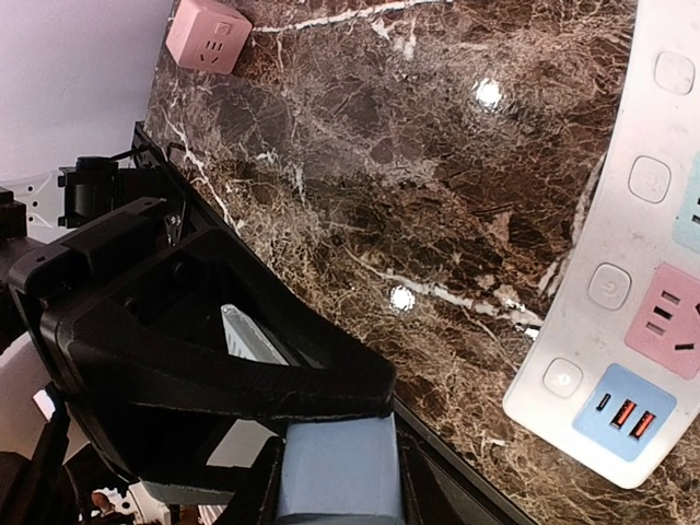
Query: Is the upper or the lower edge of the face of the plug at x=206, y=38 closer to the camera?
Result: upper
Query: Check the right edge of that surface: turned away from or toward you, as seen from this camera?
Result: away
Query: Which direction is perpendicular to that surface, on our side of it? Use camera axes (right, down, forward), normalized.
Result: [0.50, 0.76, -0.41]
